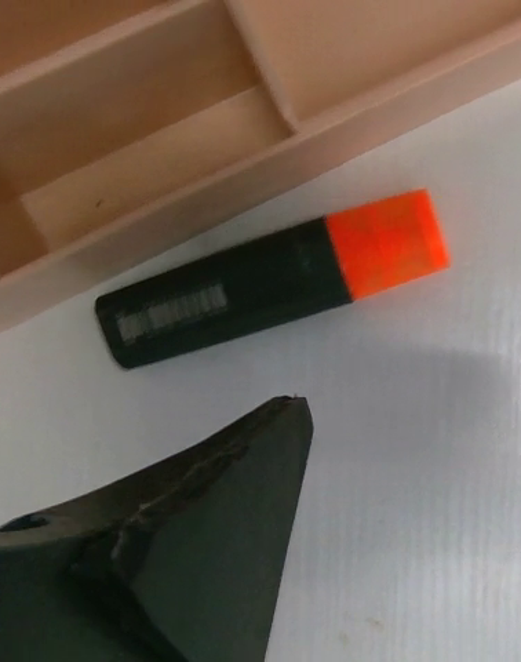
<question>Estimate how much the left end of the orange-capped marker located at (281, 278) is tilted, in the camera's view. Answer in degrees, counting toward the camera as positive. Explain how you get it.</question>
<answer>Ends: left (104, 337); right (439, 226)
Axis, right to left (right, down, forward): (-0.92, 0.32, 0.21)
Result: -10</answer>
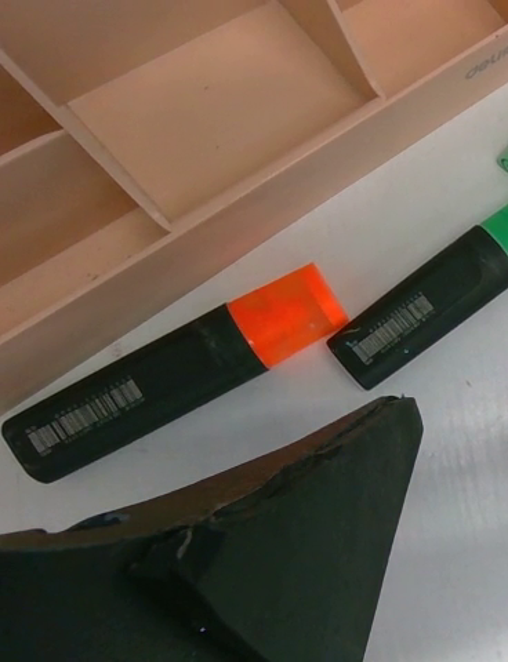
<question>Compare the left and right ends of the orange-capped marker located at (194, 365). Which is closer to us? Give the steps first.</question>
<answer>Ends: left (20, 463); right (330, 289)
Axis, right to left (right, down, forward): (-0.83, 0.54, 0.13)
Result: Right</answer>
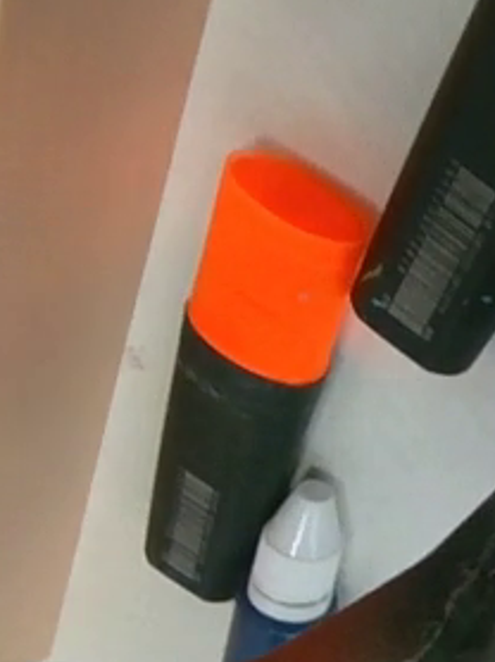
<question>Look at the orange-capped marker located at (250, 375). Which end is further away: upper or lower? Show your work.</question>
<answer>Ends: lower (195, 597); upper (305, 161)
Axis, upper to lower (right, down, forward): (-0.17, 0.74, 0.65)
Result: Lower</answer>
